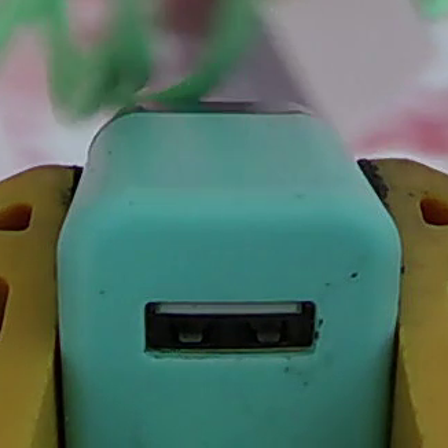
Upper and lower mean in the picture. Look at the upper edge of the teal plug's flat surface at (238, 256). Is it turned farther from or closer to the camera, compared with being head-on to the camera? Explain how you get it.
Normal (right, down, forward): [0.06, 0.30, -0.95]
Result: Closer to the camera.
